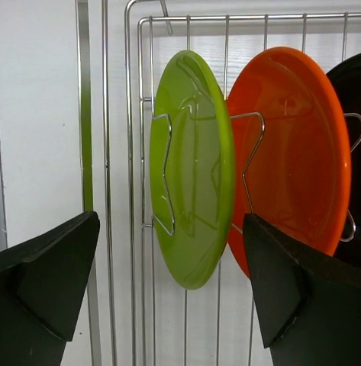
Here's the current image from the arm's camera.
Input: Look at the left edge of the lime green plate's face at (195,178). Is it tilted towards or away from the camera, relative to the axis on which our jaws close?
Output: Away from the camera.
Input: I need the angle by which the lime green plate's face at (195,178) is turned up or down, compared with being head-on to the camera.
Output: 7° down.
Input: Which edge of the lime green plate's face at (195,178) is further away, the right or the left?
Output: The left edge.
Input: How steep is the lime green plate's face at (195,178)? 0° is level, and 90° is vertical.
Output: 63°.
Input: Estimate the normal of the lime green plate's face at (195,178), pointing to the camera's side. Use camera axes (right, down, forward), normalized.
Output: [-0.93, 0.05, -0.36]
